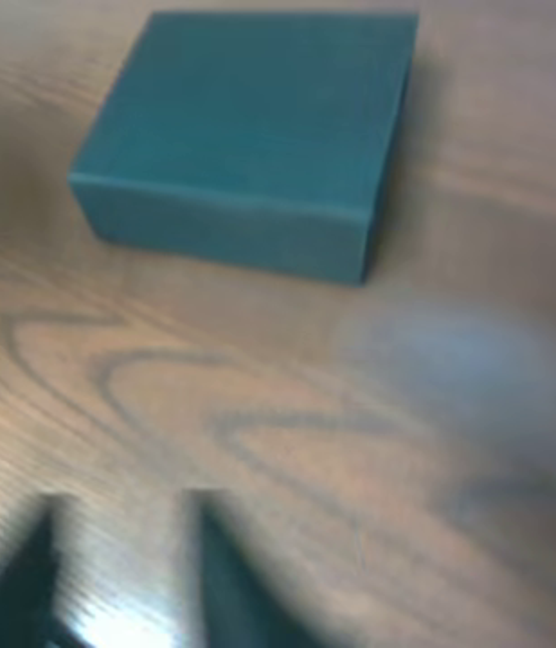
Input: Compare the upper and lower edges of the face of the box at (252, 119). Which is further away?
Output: Upper.
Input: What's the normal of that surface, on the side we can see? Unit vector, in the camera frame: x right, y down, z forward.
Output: [-0.03, -0.47, -0.88]
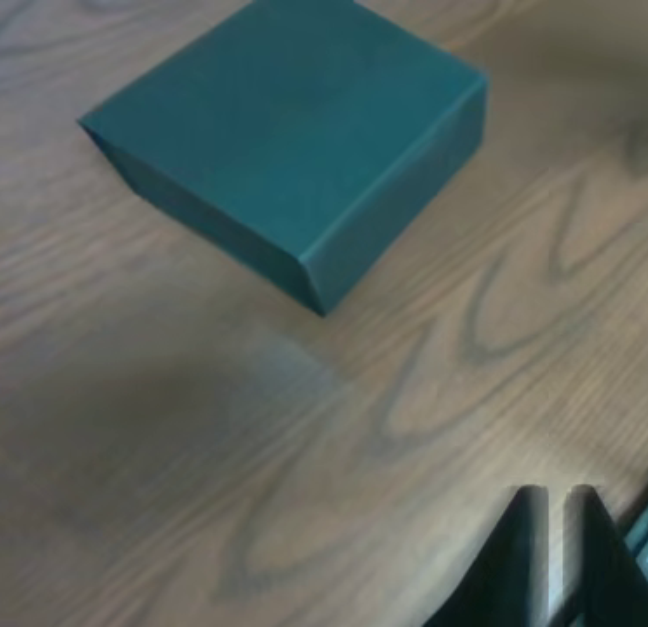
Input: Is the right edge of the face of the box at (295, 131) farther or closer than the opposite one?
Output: Closer.
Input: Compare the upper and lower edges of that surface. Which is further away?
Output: Upper.
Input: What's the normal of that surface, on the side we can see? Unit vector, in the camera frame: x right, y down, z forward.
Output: [-0.20, -0.42, -0.88]
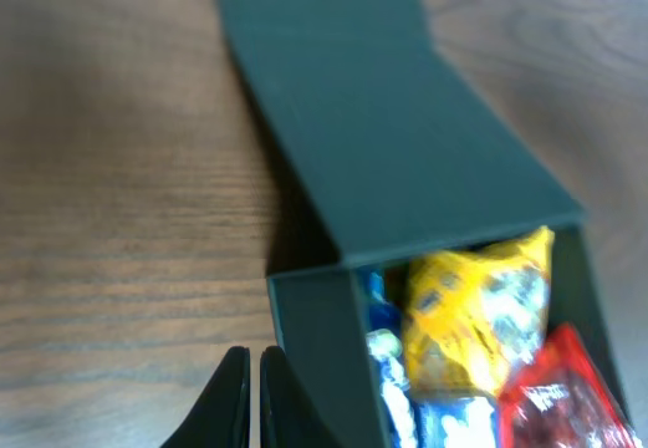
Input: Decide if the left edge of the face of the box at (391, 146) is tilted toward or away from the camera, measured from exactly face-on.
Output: Toward.
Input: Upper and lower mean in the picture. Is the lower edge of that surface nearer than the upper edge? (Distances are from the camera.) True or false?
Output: True.
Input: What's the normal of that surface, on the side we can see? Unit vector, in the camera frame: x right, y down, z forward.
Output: [0.44, -0.58, -0.69]
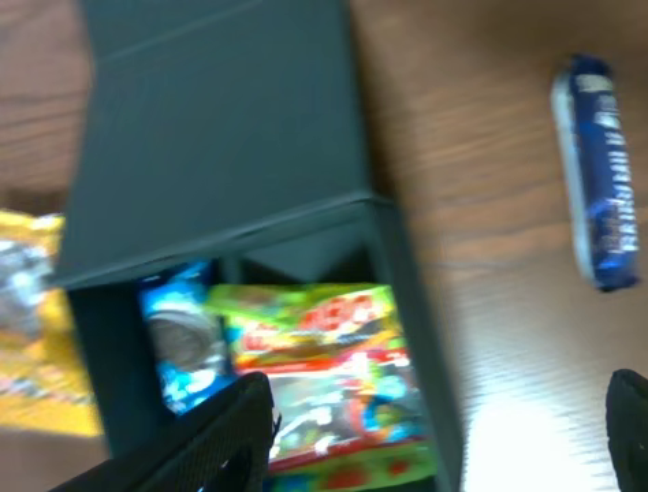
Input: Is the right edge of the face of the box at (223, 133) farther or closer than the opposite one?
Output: Closer.
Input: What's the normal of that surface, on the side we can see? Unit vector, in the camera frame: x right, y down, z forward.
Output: [-0.43, -0.37, -0.82]
